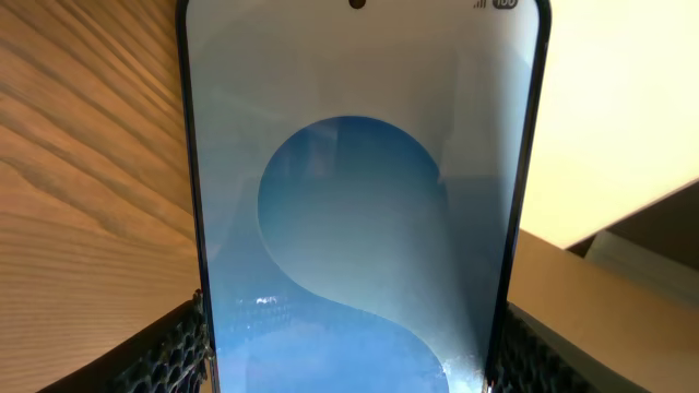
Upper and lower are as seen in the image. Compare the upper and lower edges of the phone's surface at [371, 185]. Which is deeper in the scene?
Lower
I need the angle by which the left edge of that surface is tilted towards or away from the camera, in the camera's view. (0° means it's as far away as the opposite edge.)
0°
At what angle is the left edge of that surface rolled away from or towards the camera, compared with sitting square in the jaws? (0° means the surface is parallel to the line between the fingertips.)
Away by 3°
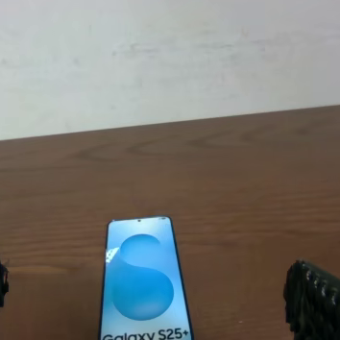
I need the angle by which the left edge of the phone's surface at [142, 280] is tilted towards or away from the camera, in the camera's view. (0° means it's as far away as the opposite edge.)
Away by 5°
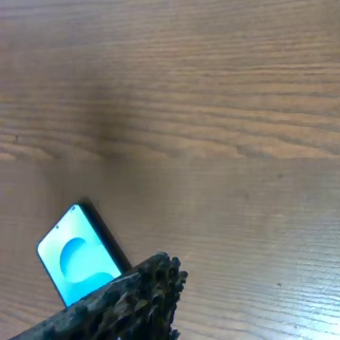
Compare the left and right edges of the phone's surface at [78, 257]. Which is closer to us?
Right
